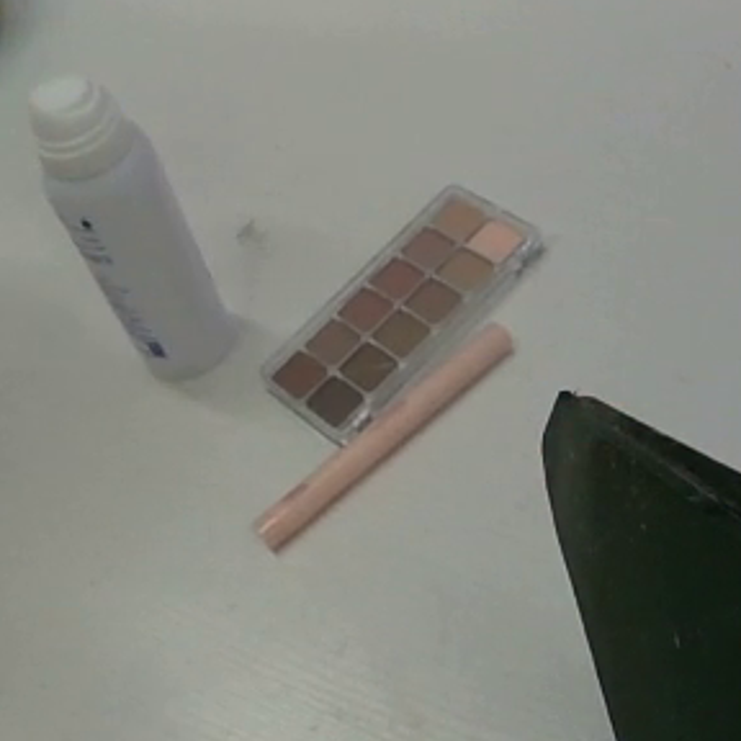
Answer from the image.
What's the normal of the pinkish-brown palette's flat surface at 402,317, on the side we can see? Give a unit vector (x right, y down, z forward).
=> x=-0.13, y=-0.54, z=-0.83
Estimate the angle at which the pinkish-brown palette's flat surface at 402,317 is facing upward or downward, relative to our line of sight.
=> Up by 36 degrees.
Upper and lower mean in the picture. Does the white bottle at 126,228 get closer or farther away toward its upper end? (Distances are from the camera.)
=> Closer.
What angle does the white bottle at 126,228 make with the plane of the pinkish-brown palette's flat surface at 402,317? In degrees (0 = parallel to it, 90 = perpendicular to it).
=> 88 degrees.
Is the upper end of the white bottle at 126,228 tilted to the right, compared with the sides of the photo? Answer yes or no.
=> No.
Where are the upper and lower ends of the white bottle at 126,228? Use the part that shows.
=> 54,78 and 197,374
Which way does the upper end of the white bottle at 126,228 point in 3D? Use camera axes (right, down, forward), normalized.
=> x=-0.15, y=-0.57, z=-0.81
